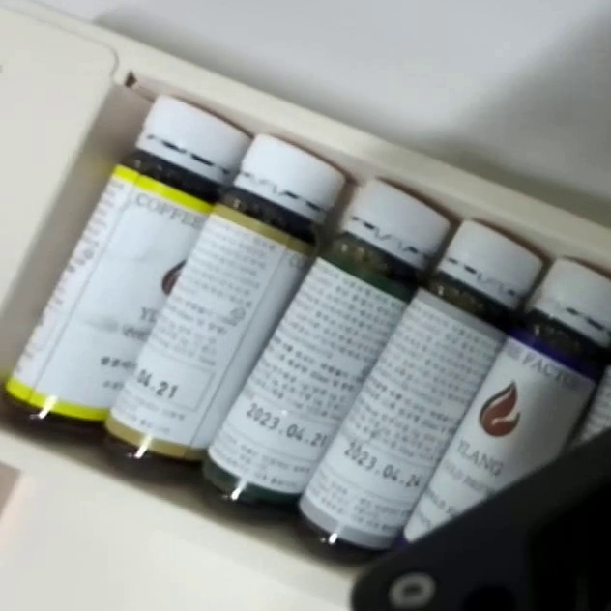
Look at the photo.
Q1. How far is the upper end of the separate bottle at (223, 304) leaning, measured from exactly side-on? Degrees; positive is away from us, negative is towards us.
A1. -6

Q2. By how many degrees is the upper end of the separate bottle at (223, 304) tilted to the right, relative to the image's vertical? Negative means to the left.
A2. 26

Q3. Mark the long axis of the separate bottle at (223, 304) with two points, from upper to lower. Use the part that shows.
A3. (298, 148) and (142, 474)

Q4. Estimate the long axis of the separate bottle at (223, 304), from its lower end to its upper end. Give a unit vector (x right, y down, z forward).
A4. x=0.39, y=-0.92, z=-0.06

